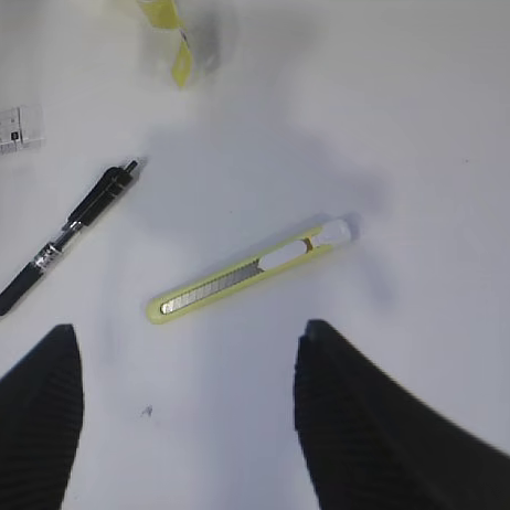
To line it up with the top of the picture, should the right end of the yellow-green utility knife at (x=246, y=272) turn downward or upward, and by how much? turn it 24° down
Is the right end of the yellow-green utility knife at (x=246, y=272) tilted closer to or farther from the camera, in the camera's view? closer
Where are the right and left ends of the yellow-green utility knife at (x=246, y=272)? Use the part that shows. (x=349, y=228) and (x=147, y=316)
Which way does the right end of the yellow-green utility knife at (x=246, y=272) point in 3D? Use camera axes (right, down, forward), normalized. [0.90, -0.40, -0.19]
